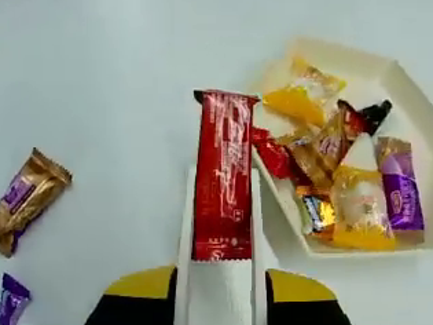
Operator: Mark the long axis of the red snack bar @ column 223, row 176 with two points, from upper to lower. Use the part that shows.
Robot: column 229, row 92 and column 217, row 261
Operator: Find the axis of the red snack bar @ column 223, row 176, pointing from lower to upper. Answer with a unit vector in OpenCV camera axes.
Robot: x=0.07, y=-0.94, z=0.34
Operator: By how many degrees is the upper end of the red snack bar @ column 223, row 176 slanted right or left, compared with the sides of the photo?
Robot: Right by 4°
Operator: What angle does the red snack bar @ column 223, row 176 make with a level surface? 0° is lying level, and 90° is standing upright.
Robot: 8°
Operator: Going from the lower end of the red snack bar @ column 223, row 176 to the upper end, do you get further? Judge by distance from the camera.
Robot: Yep
